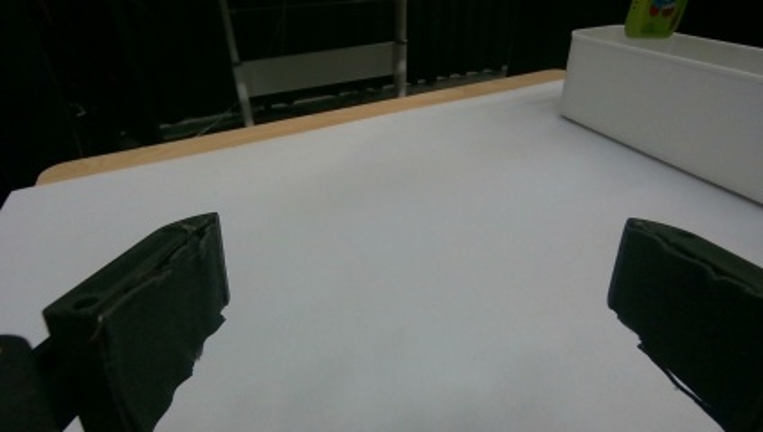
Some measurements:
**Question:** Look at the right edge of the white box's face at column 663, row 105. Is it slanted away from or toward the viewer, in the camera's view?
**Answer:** toward the viewer

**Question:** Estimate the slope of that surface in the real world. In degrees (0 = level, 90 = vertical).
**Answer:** 87°

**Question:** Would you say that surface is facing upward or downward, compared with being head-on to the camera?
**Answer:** downward

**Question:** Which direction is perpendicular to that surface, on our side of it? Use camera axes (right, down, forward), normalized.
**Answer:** x=-0.90, y=0.30, z=-0.31

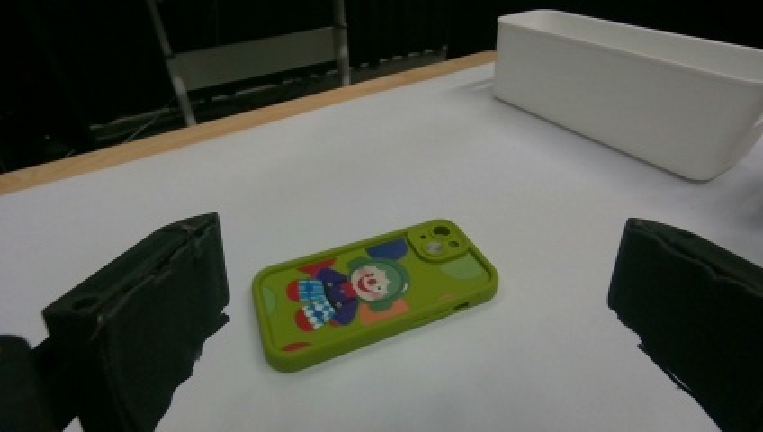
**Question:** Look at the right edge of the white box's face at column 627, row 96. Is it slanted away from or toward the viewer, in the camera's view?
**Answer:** toward the viewer

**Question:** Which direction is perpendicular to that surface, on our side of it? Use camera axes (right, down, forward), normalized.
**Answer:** x=-0.83, y=0.40, z=-0.39

